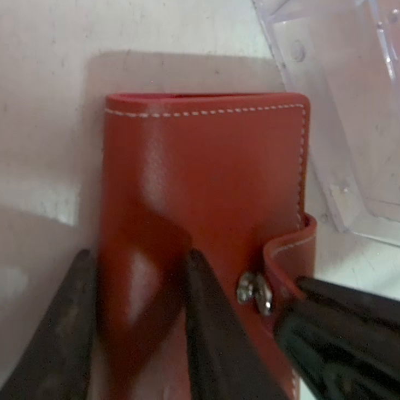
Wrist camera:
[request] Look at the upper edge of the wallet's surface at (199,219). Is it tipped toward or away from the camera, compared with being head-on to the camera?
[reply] Toward the camera.
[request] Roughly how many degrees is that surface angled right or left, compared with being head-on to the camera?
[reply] Right by 41°.
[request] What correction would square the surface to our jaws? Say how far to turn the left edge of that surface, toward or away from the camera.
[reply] Turn it away from the camera by 28°.
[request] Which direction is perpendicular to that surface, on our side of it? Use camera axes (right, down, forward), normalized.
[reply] [0.61, 0.32, -0.72]
